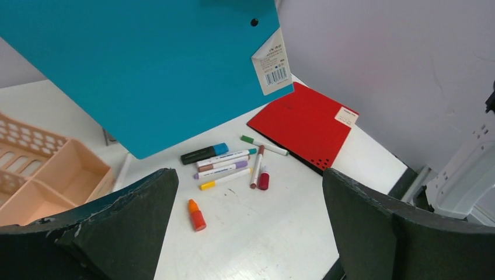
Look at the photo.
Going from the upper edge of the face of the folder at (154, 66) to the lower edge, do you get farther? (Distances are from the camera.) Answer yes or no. yes
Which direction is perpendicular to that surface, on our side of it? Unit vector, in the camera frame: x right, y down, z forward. x=0.23, y=0.70, z=-0.68
